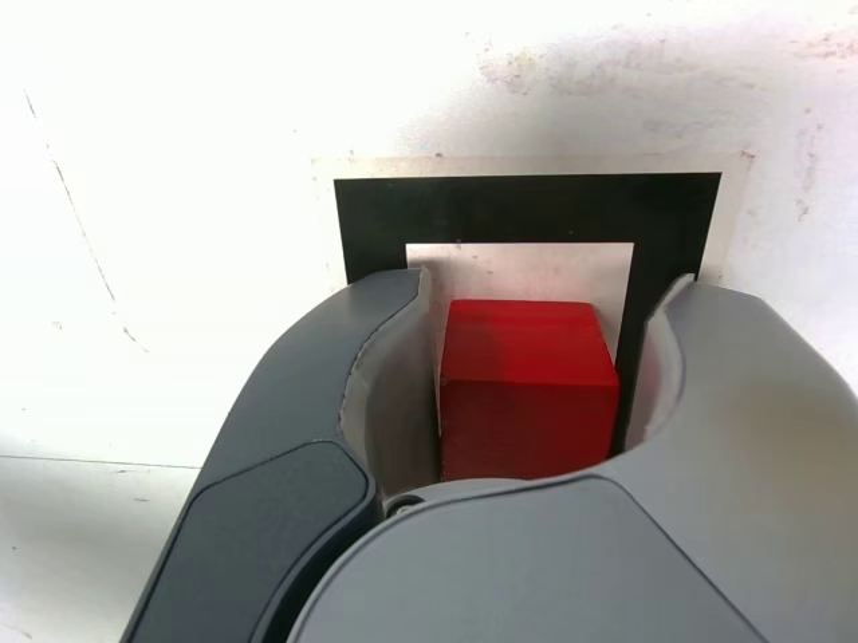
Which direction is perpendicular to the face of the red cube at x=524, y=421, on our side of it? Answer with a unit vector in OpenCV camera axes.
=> (-0.11, 0.45, -0.88)
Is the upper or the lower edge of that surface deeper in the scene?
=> lower
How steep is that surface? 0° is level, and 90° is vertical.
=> 3°
